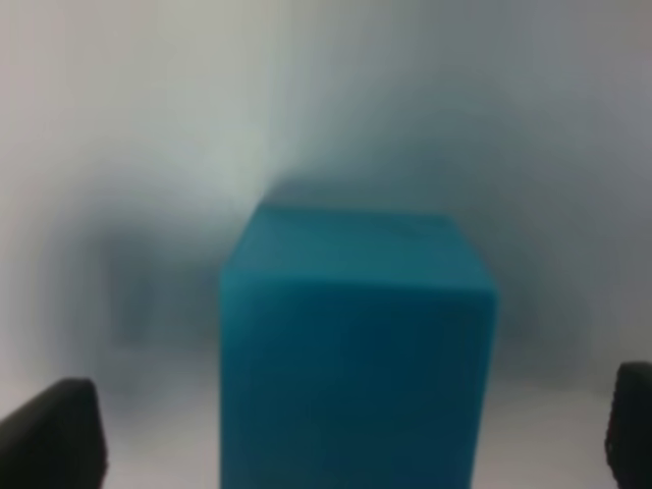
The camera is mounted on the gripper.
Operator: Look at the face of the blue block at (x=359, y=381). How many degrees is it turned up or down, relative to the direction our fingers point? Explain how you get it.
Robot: Normal (right, down, forward): x=-0.01, y=0.26, z=-0.97
Fingers: x=-0.03, y=-0.38, z=0.92
Result: up by 8 degrees
